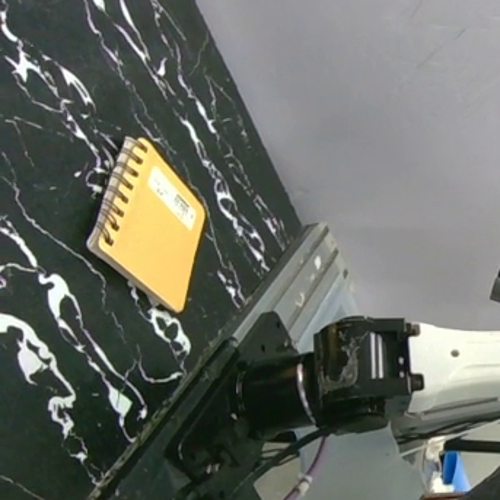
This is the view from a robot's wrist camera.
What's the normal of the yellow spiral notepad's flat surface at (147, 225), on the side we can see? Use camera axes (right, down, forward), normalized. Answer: x=0.86, y=-0.20, z=-0.46
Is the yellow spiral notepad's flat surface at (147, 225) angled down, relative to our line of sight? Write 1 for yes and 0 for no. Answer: 0
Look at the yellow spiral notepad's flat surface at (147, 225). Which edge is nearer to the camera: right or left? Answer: the left edge
